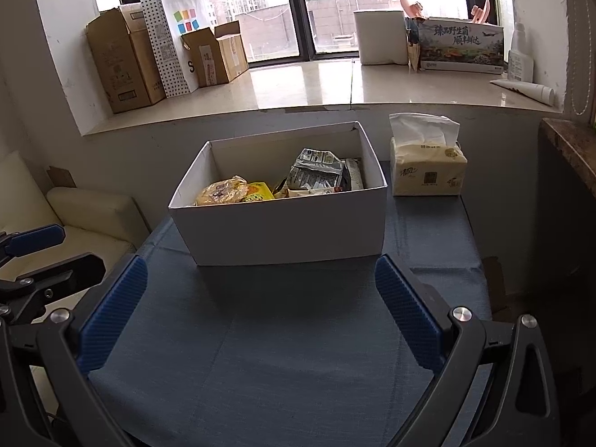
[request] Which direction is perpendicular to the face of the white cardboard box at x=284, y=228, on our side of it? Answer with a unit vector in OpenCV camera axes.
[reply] [-0.01, 0.68, -0.73]
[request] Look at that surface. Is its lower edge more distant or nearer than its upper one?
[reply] More distant.
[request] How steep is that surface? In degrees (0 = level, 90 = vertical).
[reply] 90°.
